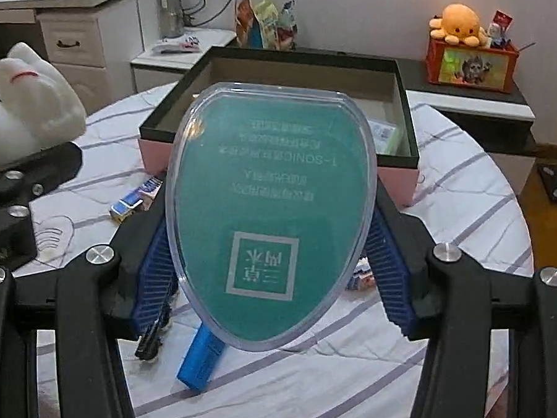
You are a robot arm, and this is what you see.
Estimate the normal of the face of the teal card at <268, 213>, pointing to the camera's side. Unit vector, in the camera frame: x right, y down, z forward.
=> (-0.02, -0.24, -0.97)
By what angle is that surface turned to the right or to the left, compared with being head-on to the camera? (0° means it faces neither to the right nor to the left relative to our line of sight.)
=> 3° to the left.
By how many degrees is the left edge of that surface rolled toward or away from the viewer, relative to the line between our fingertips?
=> 2° away from the viewer.
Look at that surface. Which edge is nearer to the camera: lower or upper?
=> The lower edge.
